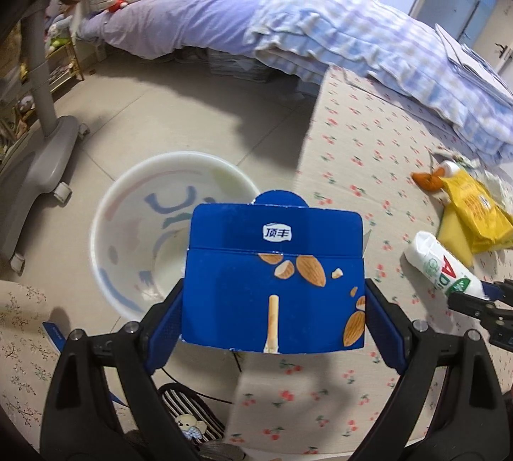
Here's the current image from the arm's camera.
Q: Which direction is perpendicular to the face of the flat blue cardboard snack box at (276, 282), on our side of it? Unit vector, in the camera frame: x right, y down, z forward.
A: (-0.04, -0.23, -0.97)
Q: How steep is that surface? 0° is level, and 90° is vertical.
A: 11 degrees.
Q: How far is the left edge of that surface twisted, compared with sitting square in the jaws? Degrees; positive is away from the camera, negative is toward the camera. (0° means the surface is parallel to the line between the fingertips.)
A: -2
